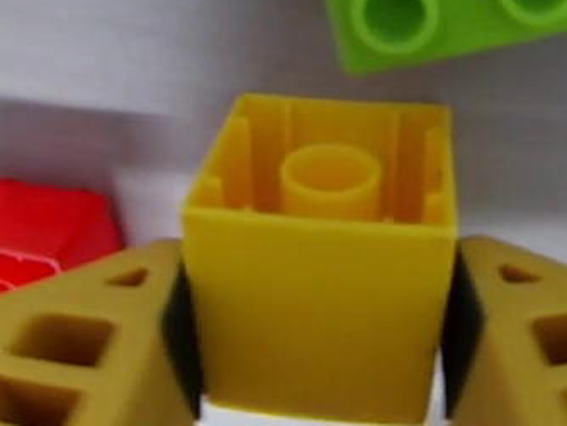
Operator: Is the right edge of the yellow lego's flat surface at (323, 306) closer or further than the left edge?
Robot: Closer
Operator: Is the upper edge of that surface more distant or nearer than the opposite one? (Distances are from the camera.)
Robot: Nearer
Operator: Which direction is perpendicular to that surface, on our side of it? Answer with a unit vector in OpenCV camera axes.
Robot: [-0.17, 0.54, -0.83]
